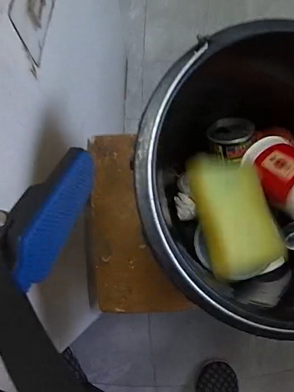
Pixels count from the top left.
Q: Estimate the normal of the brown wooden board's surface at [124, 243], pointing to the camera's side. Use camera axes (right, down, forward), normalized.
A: [-0.02, -0.14, -0.99]
